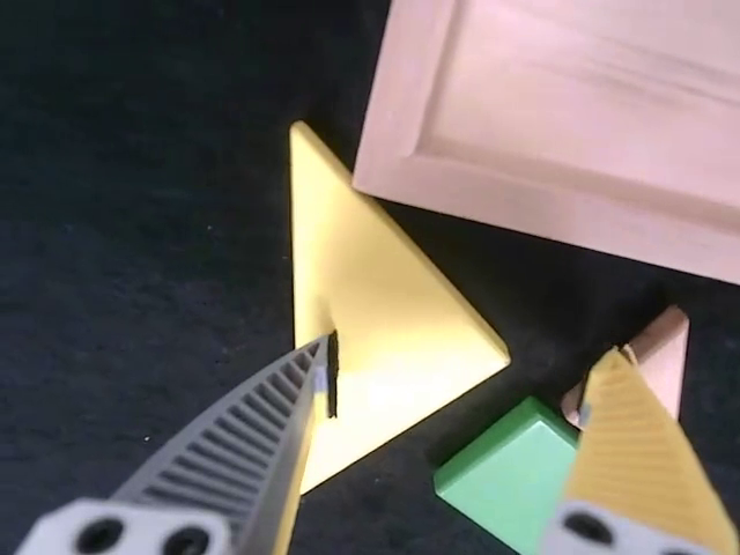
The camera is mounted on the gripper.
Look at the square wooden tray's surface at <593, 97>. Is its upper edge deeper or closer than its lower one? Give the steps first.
Normal (right, down, forward): [0.00, 0.44, -0.90]
Result: Closer.
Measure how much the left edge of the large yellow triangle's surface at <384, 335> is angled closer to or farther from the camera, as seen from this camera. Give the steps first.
Normal (right, down, forward): [-0.04, 0.42, -0.91]
Result: Farther from the camera by 1°.
